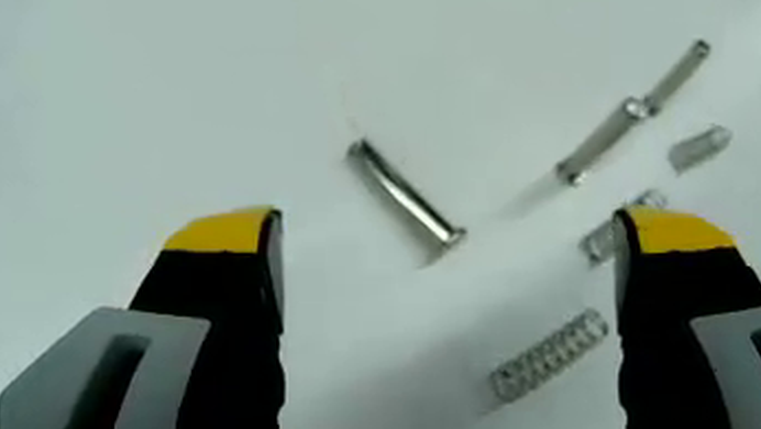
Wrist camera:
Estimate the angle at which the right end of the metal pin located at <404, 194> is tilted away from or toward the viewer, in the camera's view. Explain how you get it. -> Ends: right <456, 244>; left <354, 142>
Axis, left to right (right, down, forward): [0.68, 0.73, -0.12]
Result: 7° toward the viewer
